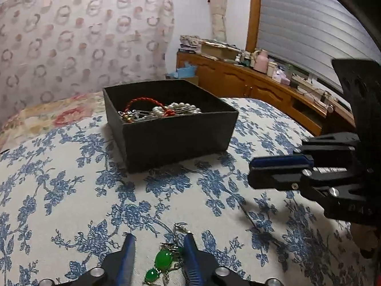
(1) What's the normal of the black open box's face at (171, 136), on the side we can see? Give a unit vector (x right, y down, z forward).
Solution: [0.49, 0.57, -0.66]
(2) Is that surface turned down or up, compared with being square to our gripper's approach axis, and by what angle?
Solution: 38 deg down.
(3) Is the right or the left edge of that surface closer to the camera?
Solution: Left.
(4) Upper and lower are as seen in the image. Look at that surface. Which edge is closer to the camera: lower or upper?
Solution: Upper.
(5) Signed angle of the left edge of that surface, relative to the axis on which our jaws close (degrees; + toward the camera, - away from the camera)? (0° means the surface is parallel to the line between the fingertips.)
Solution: 22
